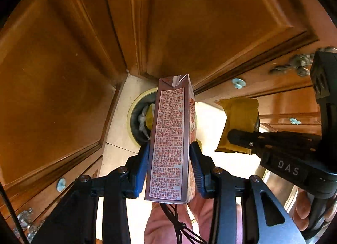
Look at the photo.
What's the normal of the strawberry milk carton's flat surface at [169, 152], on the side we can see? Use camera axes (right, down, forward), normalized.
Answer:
x=-0.31, y=-0.41, z=-0.86
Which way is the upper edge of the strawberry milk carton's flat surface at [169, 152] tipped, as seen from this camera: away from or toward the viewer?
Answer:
Away
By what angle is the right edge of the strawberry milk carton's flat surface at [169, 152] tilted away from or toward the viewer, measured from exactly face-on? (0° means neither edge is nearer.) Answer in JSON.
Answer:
{"direction": "toward", "degrees": 18}
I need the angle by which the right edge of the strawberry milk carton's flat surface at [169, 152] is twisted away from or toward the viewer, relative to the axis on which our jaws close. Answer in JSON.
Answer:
{"direction": "toward", "degrees": 19}
